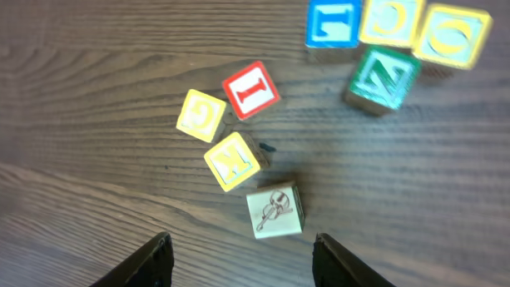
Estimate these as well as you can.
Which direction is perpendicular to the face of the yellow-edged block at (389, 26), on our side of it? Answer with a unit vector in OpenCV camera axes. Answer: x=-0.23, y=-0.03, z=-0.97
